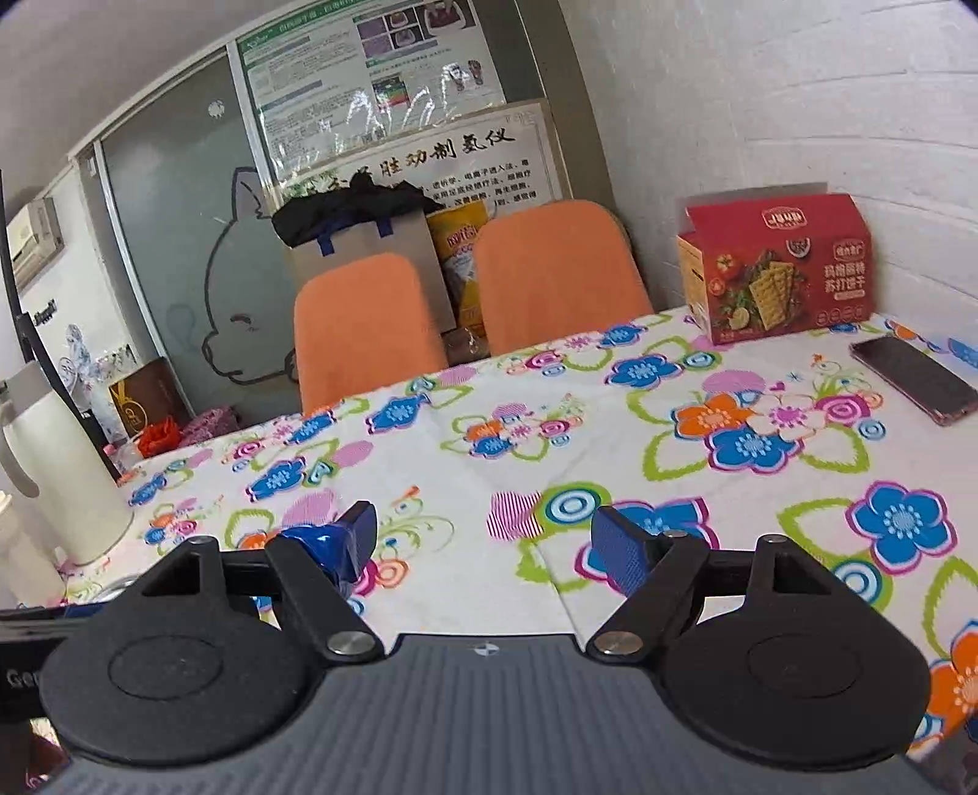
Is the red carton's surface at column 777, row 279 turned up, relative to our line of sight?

No.

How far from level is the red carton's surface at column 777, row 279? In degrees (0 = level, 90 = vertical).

89°.

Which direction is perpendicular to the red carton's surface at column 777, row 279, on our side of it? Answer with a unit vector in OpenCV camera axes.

[-0.18, 0.46, -0.87]

